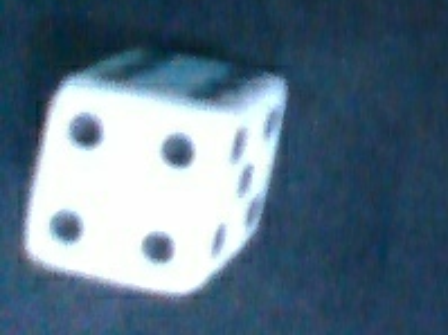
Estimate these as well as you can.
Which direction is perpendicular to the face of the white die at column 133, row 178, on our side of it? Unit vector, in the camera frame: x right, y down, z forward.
(-0.35, 0.24, -0.91)
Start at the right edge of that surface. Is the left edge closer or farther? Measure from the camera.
Farther
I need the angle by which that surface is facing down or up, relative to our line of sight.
Down by 15 degrees
